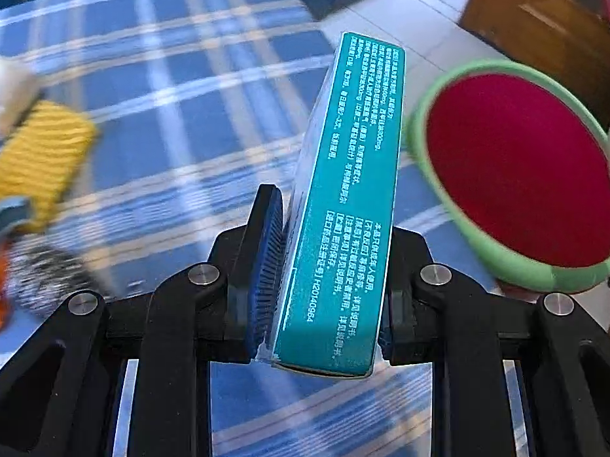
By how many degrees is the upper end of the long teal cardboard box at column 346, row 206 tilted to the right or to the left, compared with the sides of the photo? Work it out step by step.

Ends: upper column 370, row 35; lower column 316, row 373
Result: right by 9°

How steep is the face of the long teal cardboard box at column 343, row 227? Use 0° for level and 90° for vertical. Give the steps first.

Normal (right, down, forward): [0.12, -0.34, -0.93]
Up: [0.14, -0.42, -0.90]
Result: 5°

